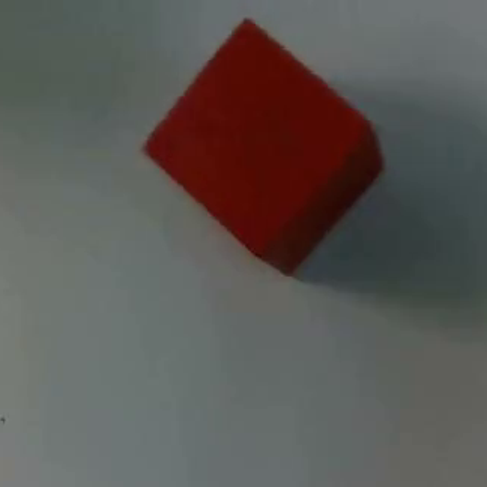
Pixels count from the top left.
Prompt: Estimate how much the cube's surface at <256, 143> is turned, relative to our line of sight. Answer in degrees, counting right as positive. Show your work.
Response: Normal (right, down, forward): (-0.23, -0.18, -0.96)
Result: -13

